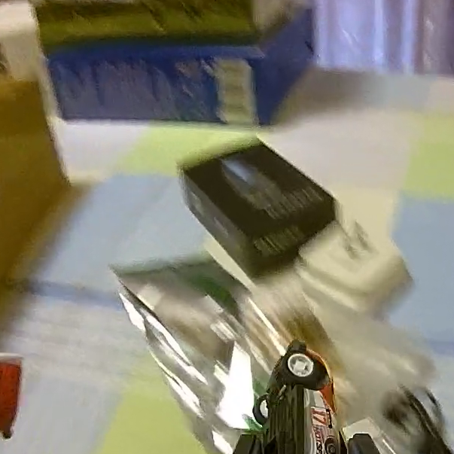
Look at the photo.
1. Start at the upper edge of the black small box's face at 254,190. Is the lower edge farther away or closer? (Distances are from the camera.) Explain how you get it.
Normal (right, down, forward): (-0.16, -0.77, -0.61)
Result: Closer.
